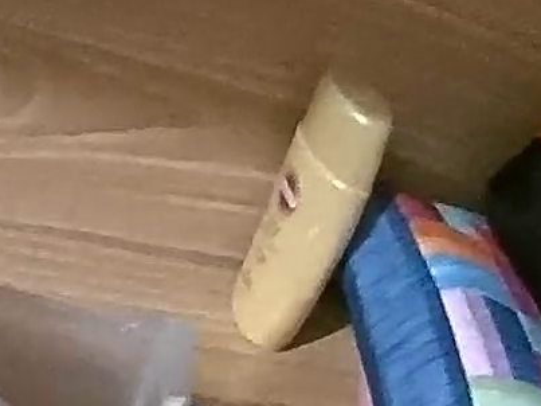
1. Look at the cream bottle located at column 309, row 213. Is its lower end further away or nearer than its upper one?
further away
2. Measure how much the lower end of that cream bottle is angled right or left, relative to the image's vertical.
left by 23 deg
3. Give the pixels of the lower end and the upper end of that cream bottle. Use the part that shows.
column 249, row 340 and column 361, row 83
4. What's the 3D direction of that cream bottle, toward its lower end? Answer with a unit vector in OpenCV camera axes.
[-0.35, 0.80, 0.49]
